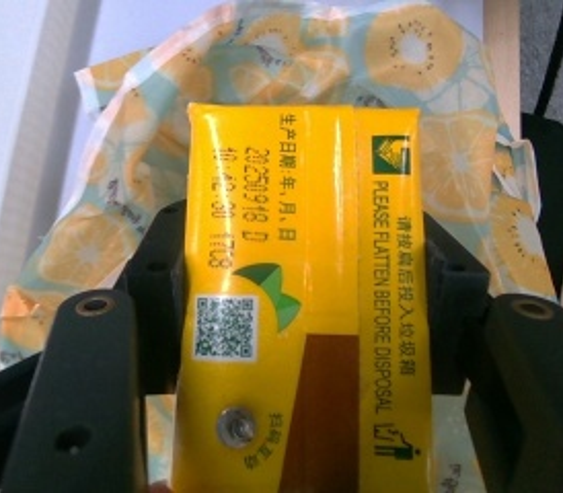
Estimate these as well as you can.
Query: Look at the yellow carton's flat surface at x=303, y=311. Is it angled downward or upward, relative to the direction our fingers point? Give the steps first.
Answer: Normal (right, down, forward): [0.07, -0.22, -0.97]
Fingers: [-0.05, -0.30, 0.95]
Result: Up
